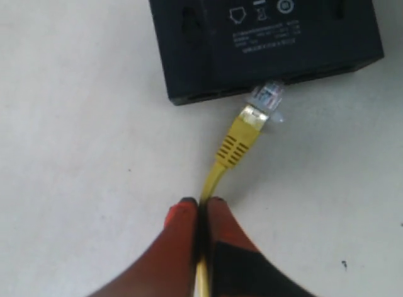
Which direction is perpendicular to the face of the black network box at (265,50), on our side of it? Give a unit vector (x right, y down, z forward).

(-0.04, 0.07, -1.00)

